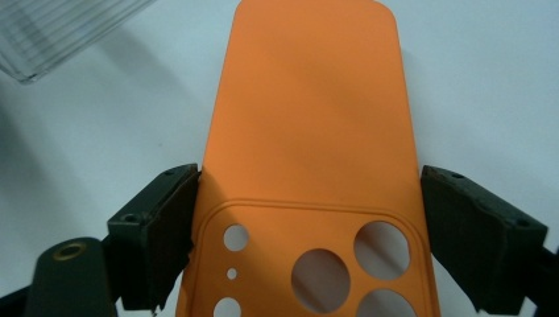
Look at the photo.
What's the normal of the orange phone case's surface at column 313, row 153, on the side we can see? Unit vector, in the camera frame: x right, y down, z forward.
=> x=-0.01, y=-0.43, z=-0.90
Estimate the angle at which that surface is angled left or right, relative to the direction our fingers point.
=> Left by 2 deg.
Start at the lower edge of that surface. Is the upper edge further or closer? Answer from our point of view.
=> Further.
